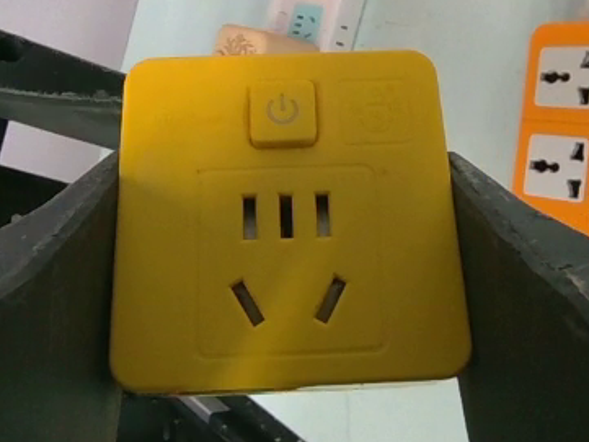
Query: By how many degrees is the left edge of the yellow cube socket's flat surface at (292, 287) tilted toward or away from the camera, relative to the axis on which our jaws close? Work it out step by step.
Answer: Normal (right, down, forward): [-0.03, -0.08, -1.00]
Line between the fingertips: [1.00, 0.00, 0.00]
Result: away from the camera by 2 degrees
